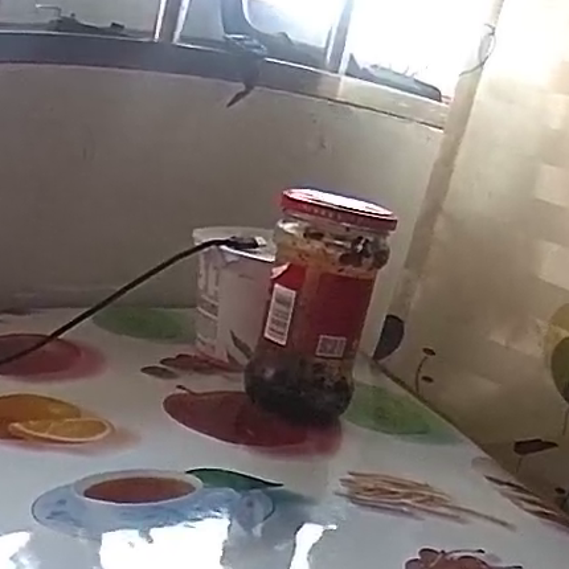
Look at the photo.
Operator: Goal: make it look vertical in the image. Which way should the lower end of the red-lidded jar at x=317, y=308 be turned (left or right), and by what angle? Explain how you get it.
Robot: Ends: lower x=294, y=423; upper x=341, y=195
Result: turn it right by 12 degrees
